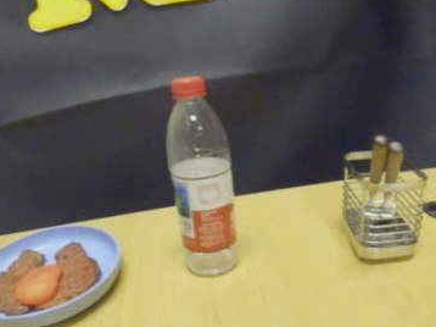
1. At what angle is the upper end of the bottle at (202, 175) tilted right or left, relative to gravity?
1 deg right
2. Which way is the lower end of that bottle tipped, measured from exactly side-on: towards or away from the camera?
Away from the camera
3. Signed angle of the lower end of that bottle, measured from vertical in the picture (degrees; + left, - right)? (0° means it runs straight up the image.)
-9
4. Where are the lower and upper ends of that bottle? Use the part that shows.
(214, 275) and (184, 76)
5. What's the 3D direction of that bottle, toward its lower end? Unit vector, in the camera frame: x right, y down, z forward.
[0.11, 0.97, 0.20]
